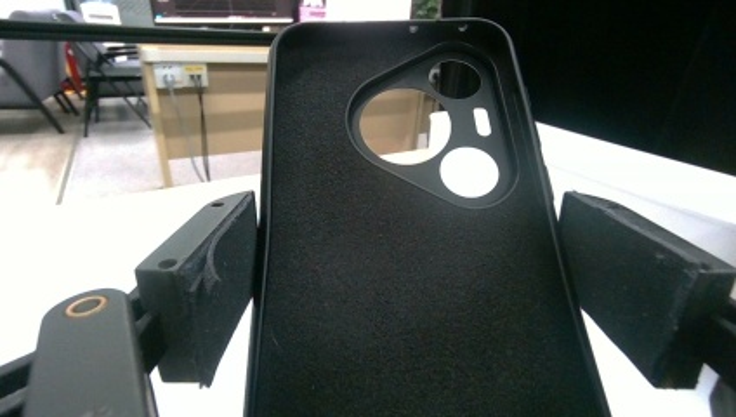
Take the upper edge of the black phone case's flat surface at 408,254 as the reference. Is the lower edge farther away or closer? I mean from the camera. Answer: closer
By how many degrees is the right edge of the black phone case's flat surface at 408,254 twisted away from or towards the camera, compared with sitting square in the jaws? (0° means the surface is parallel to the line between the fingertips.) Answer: 1° away from the camera
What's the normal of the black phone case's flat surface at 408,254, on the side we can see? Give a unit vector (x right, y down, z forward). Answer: (0.02, -0.34, -0.94)
